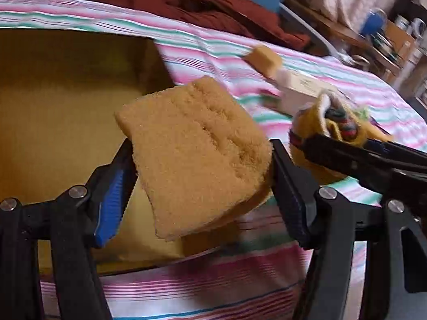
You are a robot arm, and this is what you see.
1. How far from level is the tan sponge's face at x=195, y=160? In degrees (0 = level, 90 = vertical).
13 degrees
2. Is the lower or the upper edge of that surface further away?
Upper
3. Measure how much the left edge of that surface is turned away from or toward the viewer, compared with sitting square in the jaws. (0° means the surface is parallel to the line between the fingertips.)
Toward by 6 degrees
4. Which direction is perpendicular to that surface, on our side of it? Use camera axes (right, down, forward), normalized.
(0.15, -0.47, -0.87)
